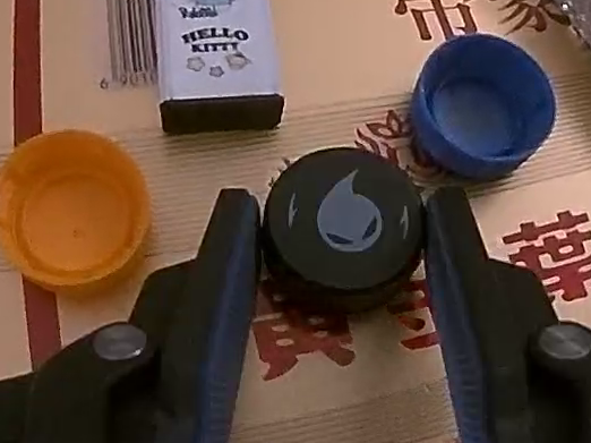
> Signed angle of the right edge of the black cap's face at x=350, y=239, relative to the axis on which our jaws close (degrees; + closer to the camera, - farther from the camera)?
0
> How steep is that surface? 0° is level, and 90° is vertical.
9°
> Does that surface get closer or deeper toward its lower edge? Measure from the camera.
closer
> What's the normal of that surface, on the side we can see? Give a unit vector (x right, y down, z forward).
[-0.04, -0.32, -0.95]
